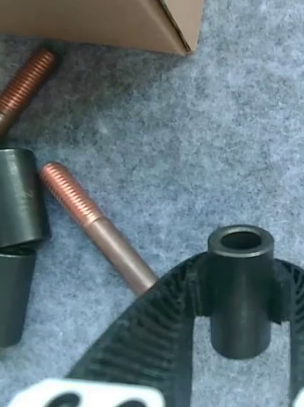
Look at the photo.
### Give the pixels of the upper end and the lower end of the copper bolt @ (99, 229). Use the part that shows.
(45, 165) and (148, 288)

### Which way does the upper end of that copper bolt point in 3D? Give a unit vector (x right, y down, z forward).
[-0.61, -0.75, 0.26]

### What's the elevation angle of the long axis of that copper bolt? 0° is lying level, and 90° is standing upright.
3°

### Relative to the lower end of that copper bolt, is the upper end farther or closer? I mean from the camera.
farther

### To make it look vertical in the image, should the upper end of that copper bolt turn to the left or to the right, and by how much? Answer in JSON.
{"turn": "right", "degrees": 40}

